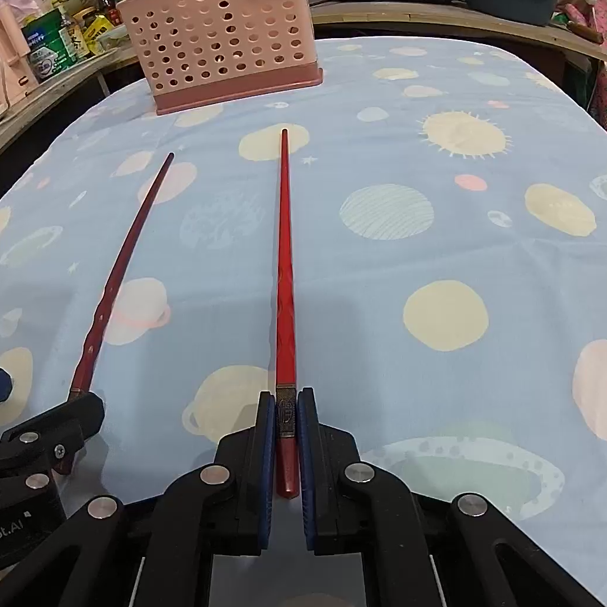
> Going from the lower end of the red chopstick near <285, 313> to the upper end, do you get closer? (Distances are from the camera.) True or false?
False
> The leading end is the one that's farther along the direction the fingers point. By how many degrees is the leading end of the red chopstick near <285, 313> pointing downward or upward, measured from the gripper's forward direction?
Up by 39 degrees
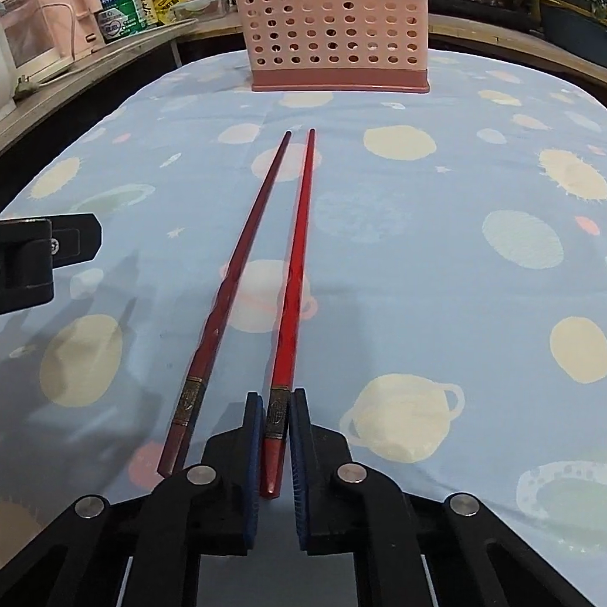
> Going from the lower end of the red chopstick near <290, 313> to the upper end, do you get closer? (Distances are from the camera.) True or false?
False
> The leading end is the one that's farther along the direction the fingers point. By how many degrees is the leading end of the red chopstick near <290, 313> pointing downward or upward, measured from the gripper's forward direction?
Up by 40 degrees
